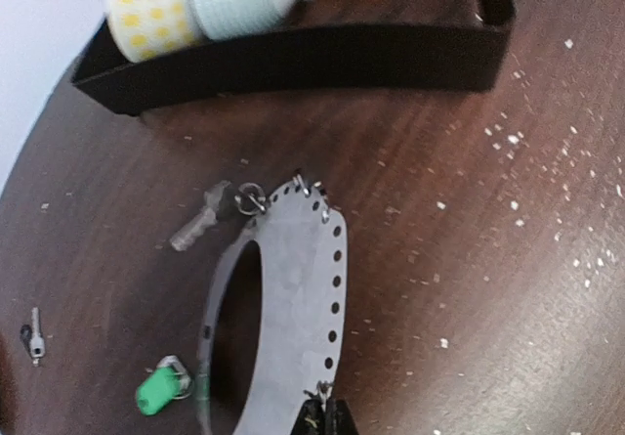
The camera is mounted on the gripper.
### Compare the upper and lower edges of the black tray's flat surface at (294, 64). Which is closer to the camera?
upper

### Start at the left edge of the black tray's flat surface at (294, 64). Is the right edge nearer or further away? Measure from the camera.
nearer

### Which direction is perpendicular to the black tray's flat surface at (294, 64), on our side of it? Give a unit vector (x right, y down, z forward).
[-0.13, 0.97, -0.20]

